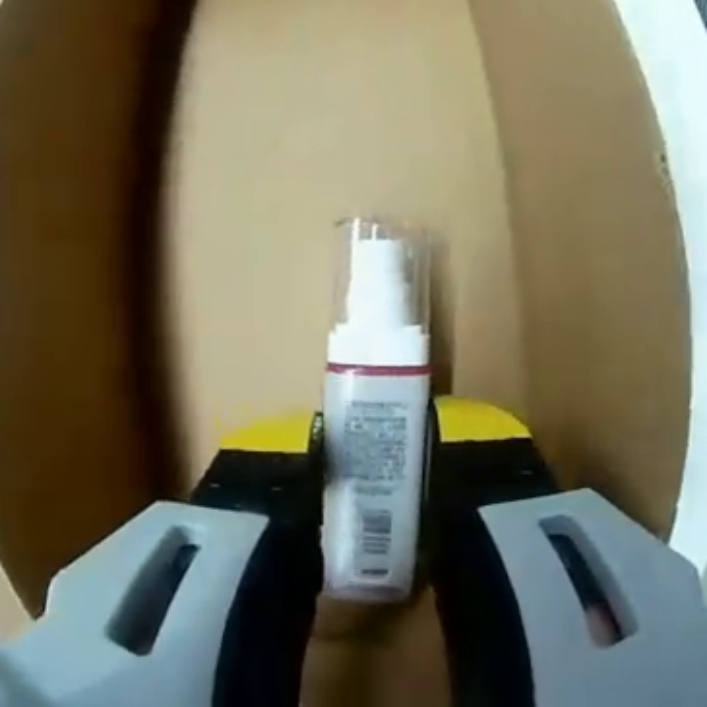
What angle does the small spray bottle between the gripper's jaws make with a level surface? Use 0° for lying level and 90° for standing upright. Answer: 6 degrees
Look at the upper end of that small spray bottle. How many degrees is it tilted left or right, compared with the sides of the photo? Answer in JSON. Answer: {"direction": "right", "degrees": 3}
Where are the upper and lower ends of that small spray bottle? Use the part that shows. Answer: (384, 220) and (367, 600)
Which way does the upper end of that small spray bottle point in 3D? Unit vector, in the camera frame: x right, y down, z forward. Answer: (0.04, -1.00, -0.04)
